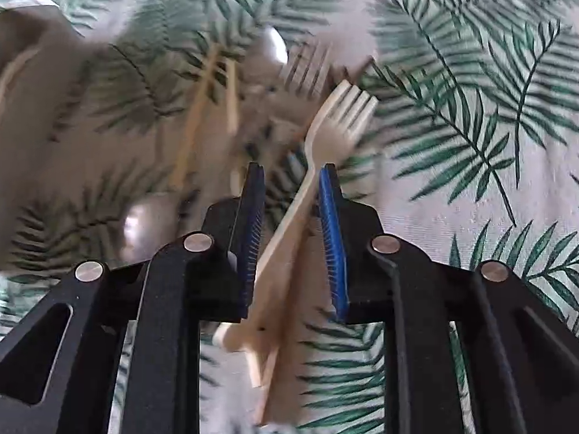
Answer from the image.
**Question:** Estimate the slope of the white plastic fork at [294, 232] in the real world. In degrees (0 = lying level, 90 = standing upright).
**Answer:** 2 degrees

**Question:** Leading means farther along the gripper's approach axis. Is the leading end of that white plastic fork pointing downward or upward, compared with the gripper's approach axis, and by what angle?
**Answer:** 46 degrees up

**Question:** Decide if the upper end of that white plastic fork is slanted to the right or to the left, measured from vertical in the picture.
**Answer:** right

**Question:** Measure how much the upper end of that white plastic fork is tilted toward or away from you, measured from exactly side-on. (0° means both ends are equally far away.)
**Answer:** 8 degrees away

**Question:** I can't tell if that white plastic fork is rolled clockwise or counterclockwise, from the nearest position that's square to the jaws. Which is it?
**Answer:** CW

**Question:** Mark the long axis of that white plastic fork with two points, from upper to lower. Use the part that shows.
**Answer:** [347, 81] and [234, 377]

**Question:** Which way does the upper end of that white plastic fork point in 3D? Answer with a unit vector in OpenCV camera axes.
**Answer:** x=0.35, y=-0.93, z=0.14

